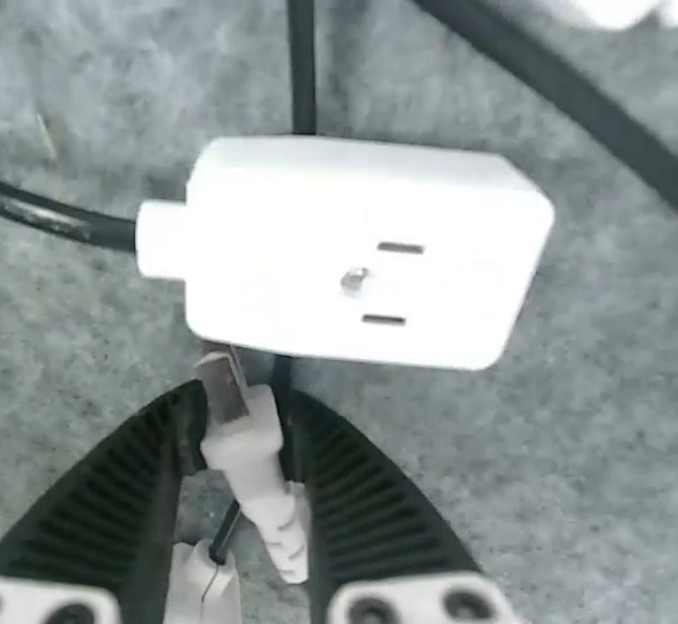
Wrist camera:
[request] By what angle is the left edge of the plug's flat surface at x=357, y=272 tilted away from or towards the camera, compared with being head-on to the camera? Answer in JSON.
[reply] {"direction": "towards", "degrees": 3}
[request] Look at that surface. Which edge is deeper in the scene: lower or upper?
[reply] Lower
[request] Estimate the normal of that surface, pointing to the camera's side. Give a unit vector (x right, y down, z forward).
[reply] [0.02, 0.46, -0.89]
